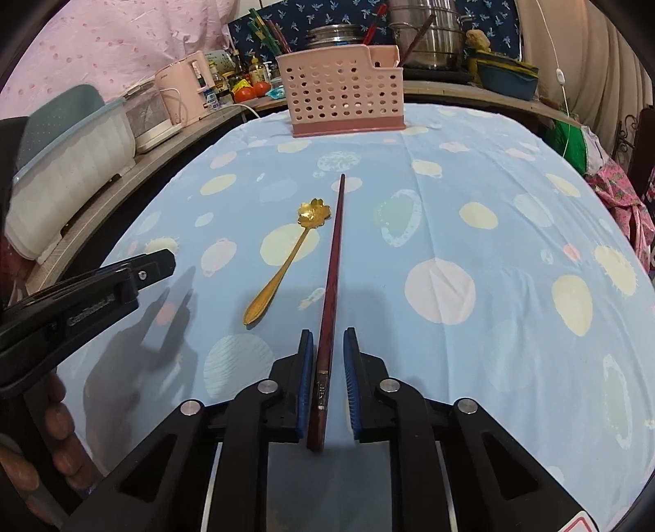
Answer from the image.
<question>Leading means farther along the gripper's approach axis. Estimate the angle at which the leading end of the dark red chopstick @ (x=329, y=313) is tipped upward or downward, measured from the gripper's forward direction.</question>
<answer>Up by 34 deg</answer>
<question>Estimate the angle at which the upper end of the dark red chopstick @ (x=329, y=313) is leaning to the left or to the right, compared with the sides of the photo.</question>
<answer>Right by 6 deg</answer>
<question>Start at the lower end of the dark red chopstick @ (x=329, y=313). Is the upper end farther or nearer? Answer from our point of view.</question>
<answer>Farther</answer>
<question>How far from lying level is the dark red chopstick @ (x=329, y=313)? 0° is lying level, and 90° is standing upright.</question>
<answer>2 deg</answer>
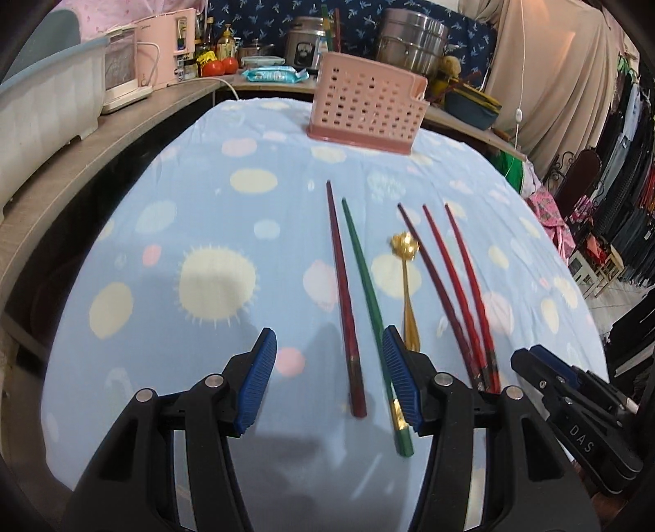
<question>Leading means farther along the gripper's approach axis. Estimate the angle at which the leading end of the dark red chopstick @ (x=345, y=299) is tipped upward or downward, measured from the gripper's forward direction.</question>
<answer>Up by 36 deg</answer>
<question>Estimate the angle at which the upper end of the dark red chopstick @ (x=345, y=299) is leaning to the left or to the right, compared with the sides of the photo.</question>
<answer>Left by 8 deg</answer>
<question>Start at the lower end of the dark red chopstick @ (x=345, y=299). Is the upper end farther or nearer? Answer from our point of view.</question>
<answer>Farther</answer>
